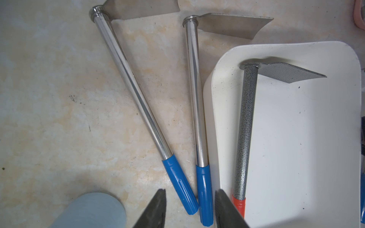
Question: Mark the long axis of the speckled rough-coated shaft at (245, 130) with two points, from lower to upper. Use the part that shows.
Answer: (238, 199) and (251, 64)

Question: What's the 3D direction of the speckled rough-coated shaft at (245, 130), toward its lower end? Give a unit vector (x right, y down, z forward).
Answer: [-0.05, 0.99, 0.09]

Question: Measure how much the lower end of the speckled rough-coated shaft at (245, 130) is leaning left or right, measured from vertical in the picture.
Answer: Left by 6 degrees

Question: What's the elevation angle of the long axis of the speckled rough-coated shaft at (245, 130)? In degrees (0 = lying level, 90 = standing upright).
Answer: 4 degrees

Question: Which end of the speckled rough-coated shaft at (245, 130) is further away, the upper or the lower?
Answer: The lower end

